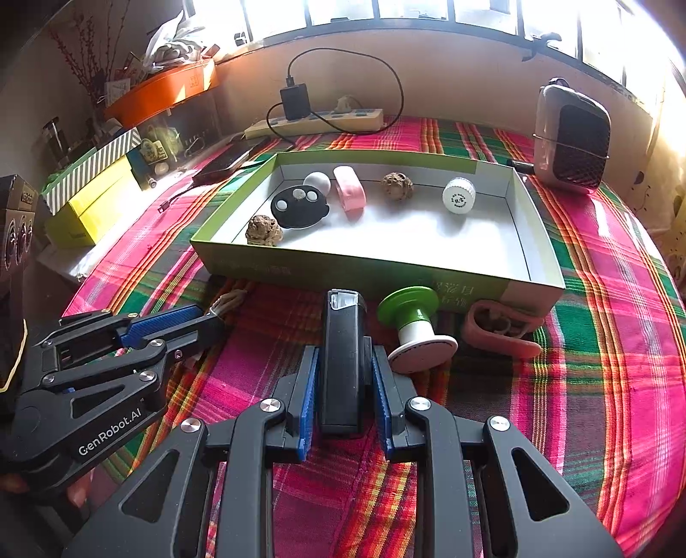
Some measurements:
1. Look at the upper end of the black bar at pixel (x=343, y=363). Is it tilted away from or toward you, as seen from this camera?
away from me
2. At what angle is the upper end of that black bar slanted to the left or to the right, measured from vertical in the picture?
to the left by 1 degree
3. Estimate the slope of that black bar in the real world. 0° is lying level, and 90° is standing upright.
5 degrees
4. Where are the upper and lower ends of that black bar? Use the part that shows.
(x=342, y=289) and (x=344, y=437)
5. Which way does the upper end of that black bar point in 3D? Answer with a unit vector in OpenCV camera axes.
(-0.02, -0.80, 0.60)
